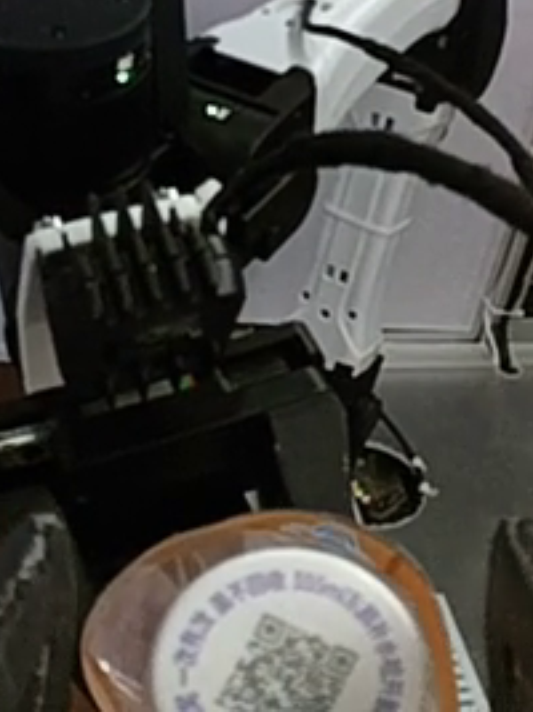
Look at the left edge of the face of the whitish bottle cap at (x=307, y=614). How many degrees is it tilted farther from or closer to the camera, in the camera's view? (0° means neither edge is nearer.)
closer by 2°

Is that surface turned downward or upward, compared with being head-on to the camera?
up

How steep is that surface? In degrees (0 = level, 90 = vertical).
20°

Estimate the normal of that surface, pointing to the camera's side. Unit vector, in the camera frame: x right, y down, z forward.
x=0.00, y=-0.57, z=-0.82

